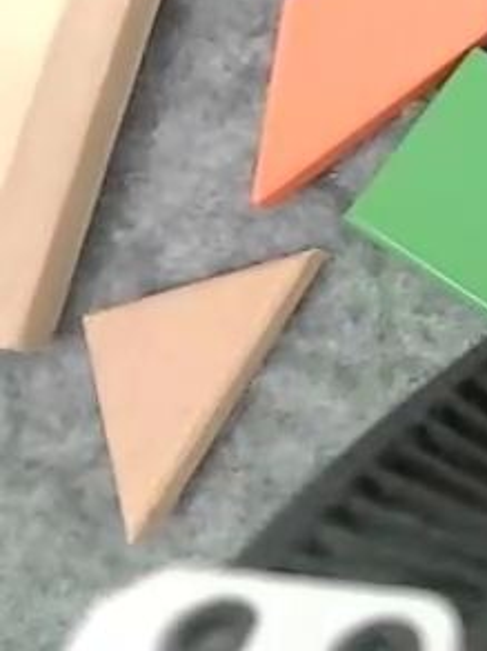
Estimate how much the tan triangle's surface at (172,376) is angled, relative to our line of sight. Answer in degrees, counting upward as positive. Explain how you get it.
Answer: Normal (right, down, forward): [-0.29, -0.04, -0.96]
Result: 0
